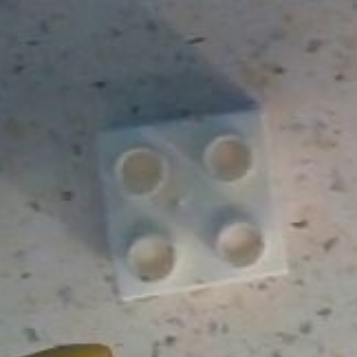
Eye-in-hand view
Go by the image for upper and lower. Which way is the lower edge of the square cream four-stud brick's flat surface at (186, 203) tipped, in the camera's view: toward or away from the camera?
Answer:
Away.
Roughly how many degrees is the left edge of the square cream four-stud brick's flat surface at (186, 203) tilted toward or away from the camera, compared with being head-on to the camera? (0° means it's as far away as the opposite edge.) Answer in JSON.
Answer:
{"direction": "away", "degrees": 3}
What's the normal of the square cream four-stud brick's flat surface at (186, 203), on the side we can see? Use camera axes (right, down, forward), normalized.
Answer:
(-0.06, 0.13, -0.99)
